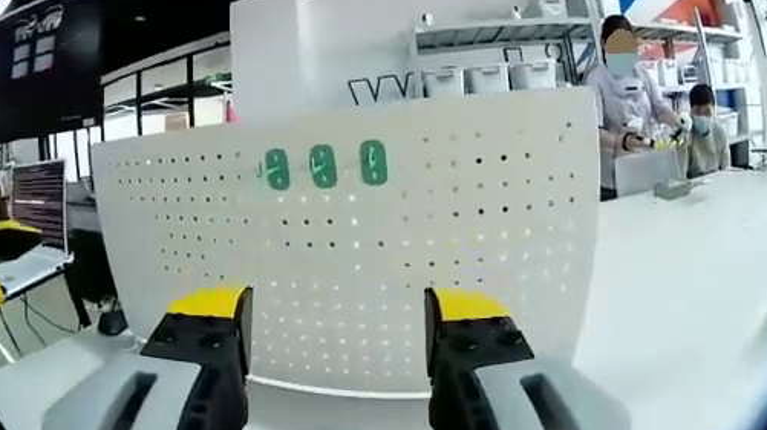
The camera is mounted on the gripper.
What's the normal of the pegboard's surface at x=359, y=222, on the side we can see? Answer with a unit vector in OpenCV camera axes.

[-0.11, 0.26, -0.96]

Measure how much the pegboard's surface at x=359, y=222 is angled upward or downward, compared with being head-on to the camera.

down by 17°

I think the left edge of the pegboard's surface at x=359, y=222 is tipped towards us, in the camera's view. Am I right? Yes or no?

no

